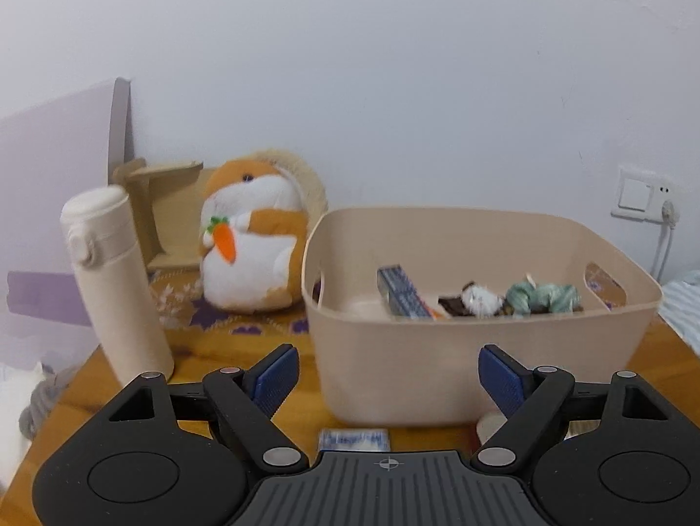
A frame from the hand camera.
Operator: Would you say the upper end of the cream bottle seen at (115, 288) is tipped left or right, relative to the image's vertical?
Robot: Left.
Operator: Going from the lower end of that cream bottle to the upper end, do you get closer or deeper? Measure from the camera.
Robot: Closer.
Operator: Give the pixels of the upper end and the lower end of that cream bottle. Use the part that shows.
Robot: (94, 188) and (148, 384)
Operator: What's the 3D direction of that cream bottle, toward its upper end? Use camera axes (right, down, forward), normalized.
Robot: [0.06, -0.88, -0.46]
